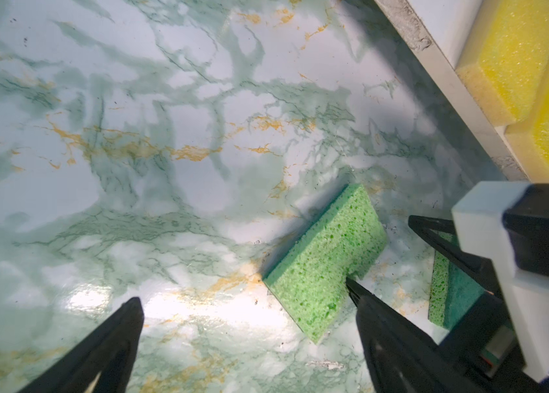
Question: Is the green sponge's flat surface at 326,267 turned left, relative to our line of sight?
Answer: no

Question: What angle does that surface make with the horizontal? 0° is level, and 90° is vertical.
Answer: 3°

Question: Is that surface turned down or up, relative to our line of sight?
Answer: down

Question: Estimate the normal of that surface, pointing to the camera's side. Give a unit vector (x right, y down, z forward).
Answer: [0.49, 0.08, -0.87]

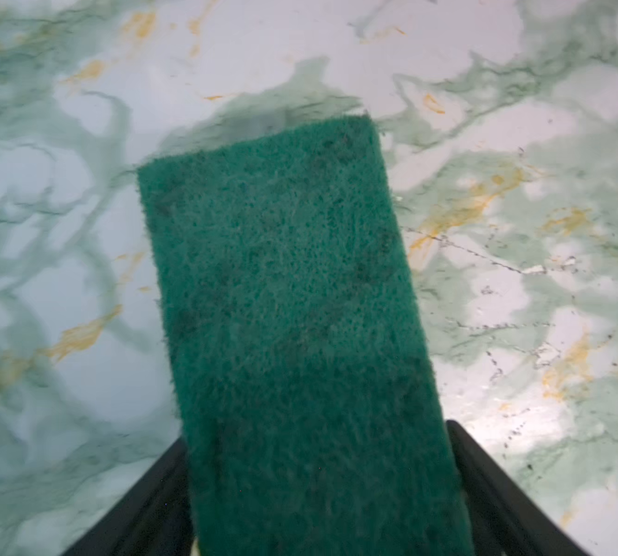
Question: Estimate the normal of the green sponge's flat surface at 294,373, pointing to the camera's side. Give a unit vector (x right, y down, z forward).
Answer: [-0.07, -0.06, -1.00]

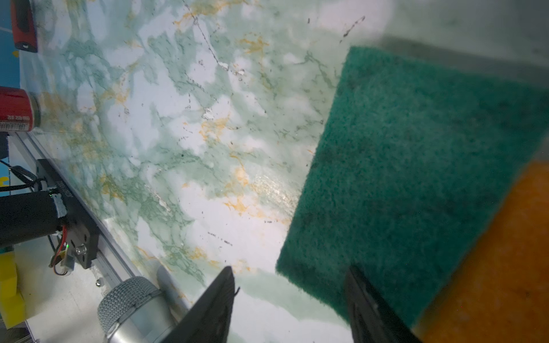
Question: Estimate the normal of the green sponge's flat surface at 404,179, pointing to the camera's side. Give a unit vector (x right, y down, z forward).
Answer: [-0.51, 0.14, -0.85]

